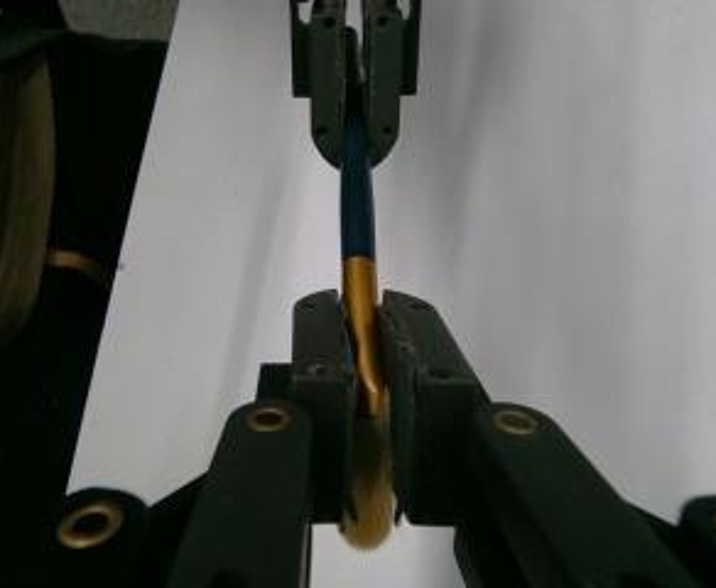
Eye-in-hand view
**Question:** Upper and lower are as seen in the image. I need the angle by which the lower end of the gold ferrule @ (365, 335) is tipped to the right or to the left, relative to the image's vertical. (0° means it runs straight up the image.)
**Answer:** right by 8°

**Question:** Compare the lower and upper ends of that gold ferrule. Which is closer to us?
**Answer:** lower

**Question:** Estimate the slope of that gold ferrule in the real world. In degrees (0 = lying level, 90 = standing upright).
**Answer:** 18°

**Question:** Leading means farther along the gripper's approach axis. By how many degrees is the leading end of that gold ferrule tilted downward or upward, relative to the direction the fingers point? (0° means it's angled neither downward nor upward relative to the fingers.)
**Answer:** up by 40°

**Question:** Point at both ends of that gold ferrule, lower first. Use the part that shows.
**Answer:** (376, 415) and (355, 257)

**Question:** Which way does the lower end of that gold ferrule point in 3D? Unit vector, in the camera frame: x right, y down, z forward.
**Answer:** x=0.11, y=0.85, z=-0.52

